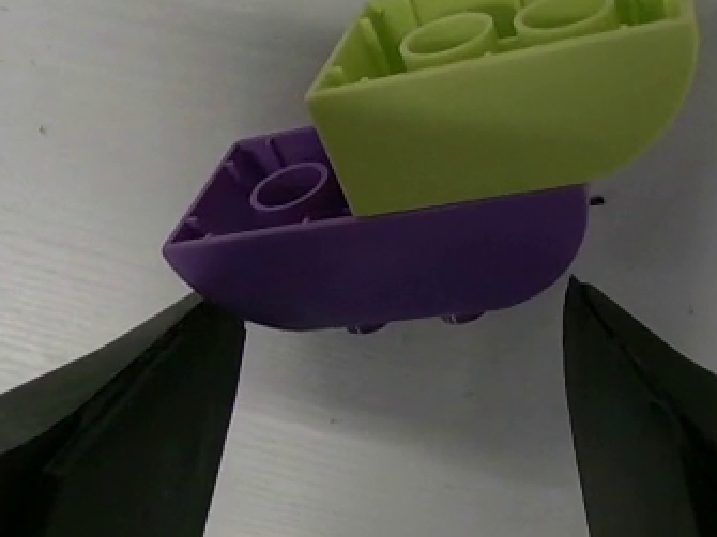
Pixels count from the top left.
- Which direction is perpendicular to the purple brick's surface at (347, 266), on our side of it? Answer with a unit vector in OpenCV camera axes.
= [-0.20, 0.69, -0.69]
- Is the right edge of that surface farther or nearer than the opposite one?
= Nearer.
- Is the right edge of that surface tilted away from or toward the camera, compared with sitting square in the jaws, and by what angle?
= 7° toward the camera.
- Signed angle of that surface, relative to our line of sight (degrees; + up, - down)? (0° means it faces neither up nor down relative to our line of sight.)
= -45
